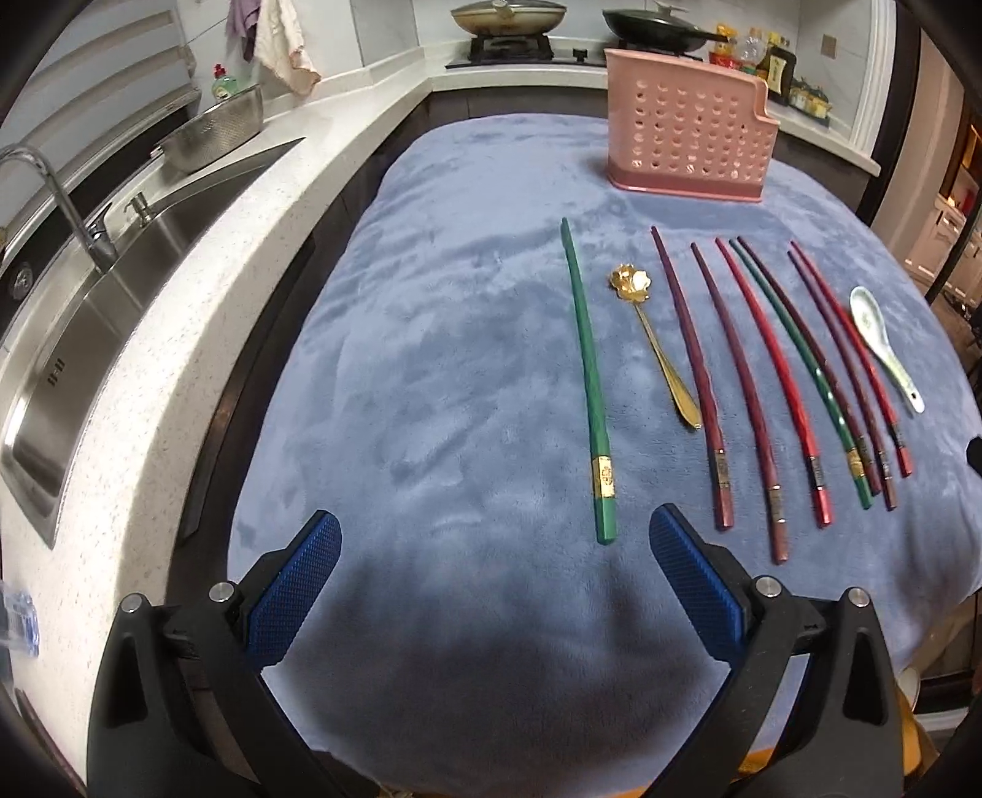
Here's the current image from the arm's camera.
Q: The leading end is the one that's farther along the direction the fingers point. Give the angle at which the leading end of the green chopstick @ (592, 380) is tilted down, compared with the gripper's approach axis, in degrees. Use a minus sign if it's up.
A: -42
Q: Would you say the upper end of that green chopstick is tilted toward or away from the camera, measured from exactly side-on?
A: away from the camera
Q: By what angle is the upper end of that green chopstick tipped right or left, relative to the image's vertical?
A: 8° left
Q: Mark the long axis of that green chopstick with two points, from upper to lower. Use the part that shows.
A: (563, 217) and (607, 544)
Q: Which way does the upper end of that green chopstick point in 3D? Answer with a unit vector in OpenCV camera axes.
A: x=0.04, y=-0.84, z=0.54
